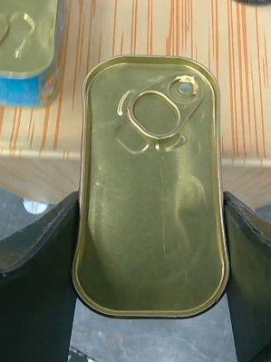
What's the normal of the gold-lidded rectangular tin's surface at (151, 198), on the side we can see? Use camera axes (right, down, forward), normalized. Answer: [-0.03, -0.30, -0.95]
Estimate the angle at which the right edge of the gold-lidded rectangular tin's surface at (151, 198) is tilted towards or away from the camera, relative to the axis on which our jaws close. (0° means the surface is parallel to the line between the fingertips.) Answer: 1 degree away from the camera
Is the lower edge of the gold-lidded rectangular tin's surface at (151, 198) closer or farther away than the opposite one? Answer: closer
